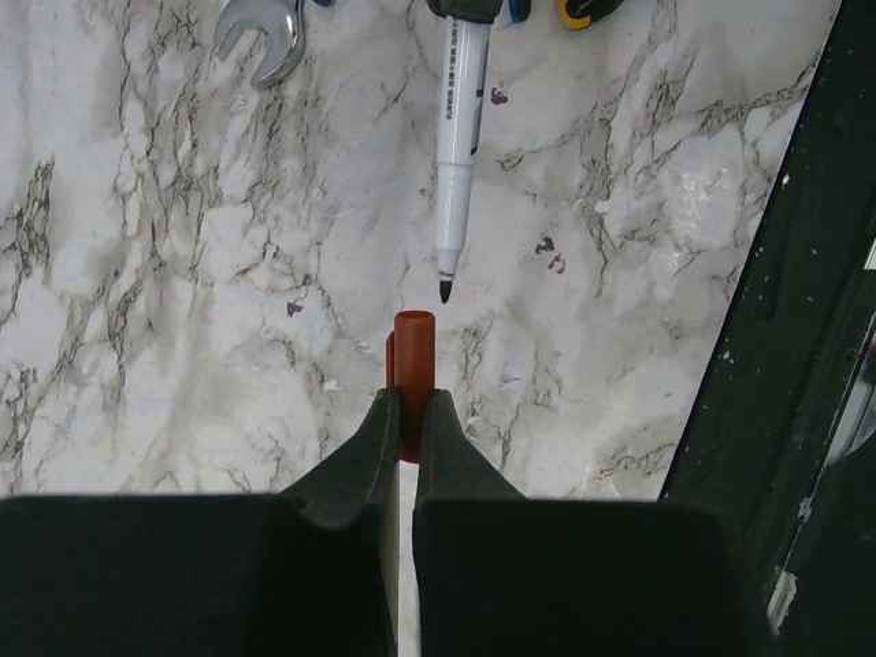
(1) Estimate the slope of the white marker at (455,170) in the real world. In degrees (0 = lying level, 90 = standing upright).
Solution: 19°
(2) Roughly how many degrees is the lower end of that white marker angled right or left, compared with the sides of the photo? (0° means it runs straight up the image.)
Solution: 5° left
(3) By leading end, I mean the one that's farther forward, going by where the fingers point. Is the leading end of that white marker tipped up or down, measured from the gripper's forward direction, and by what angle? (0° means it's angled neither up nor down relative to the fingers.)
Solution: 61° up
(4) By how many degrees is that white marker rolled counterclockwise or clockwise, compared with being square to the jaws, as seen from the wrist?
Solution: 6° clockwise
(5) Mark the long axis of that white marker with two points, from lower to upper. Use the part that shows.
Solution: (443,301) and (470,20)
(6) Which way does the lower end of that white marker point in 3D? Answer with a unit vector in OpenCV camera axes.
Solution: x=-0.09, y=0.93, z=0.35
